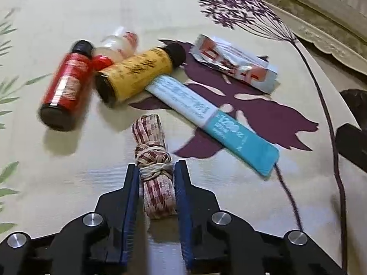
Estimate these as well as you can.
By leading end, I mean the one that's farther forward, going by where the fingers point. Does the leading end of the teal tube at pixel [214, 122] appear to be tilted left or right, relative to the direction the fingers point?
left
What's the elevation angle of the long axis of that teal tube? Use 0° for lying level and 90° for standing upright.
4 deg
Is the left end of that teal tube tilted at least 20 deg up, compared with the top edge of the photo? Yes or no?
yes
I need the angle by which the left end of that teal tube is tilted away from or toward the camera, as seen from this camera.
6 deg away
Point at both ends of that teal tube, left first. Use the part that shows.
[151, 78] and [276, 166]
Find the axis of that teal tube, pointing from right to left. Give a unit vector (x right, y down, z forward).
x=-0.80, y=-0.58, z=0.16
